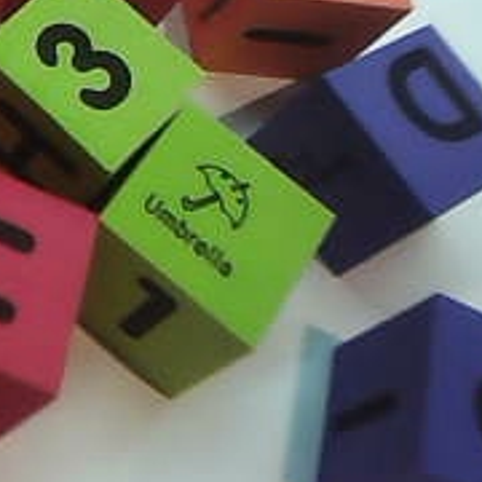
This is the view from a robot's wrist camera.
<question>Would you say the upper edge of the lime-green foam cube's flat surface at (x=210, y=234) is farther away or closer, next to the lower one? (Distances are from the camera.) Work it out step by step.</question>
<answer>Normal (right, down, forward): x=0.48, y=-0.38, z=-0.79
Result: Farther away.</answer>
